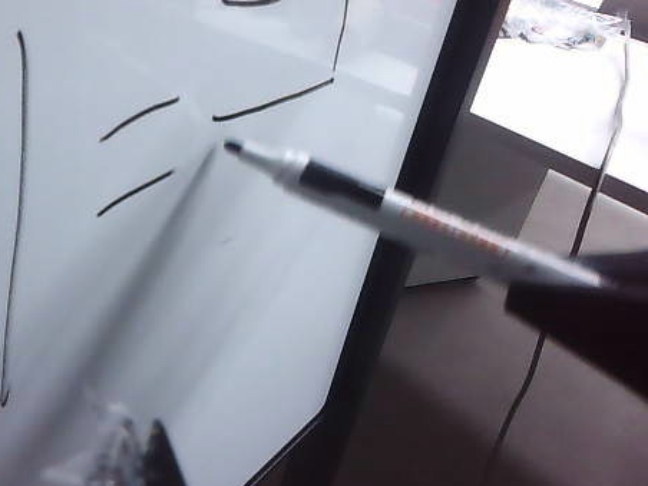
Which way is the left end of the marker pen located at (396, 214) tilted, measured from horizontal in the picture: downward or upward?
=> Up.
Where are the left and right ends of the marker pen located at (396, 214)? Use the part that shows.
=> (224, 144) and (602, 297)
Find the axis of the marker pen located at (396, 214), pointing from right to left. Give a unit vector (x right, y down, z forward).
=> [-0.91, -0.40, 0.10]
